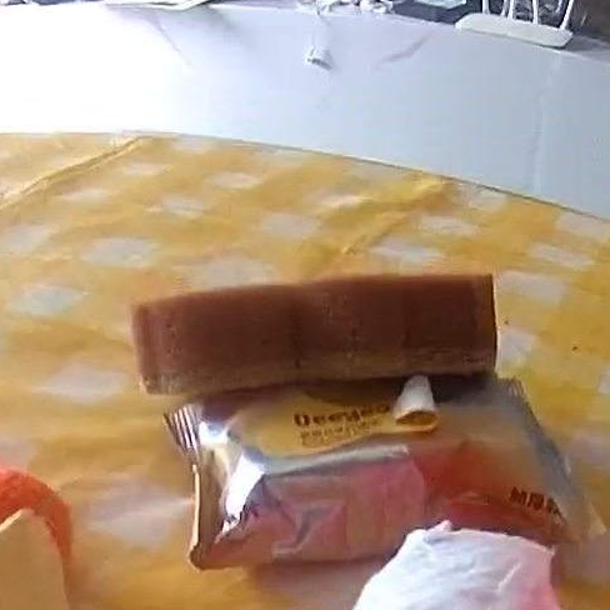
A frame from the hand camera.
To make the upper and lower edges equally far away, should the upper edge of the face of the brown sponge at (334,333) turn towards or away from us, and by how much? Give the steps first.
Normal (right, down, forward): (-0.08, -0.05, -1.00)
Result: Turn it 1° towards us.

